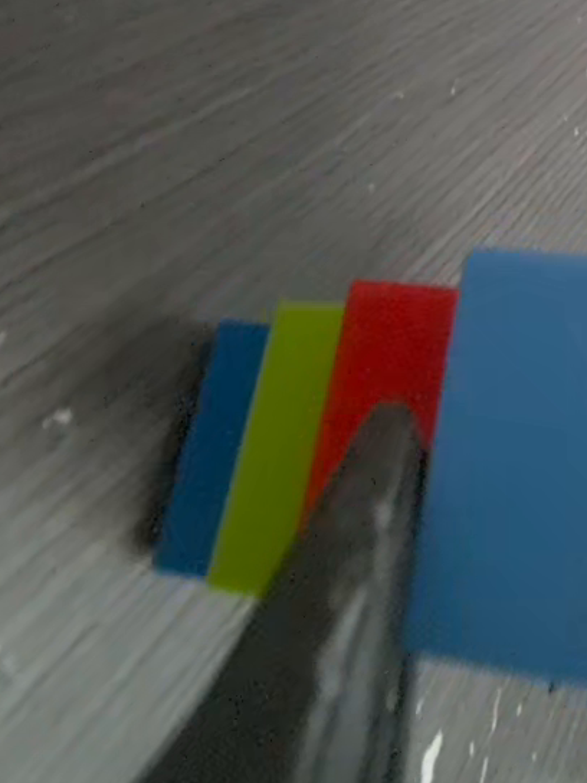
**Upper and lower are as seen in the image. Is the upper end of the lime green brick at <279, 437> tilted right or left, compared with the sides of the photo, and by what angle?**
13 degrees right

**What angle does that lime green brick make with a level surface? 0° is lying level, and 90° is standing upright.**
10 degrees

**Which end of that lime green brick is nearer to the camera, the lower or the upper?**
upper

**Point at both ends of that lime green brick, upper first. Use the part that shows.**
<312, 299> and <242, 593>

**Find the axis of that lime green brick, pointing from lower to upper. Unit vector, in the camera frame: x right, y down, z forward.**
(0.21, -0.96, -0.17)

